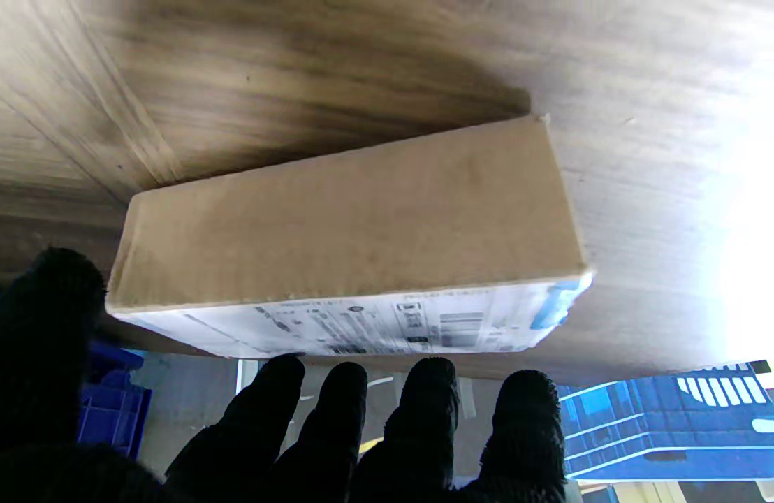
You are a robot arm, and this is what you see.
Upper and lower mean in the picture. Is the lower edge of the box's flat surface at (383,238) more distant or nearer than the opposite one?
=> nearer
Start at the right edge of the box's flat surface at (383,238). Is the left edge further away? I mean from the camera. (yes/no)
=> yes
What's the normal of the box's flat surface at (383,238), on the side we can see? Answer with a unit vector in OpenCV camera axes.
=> [-0.16, -0.36, -0.92]
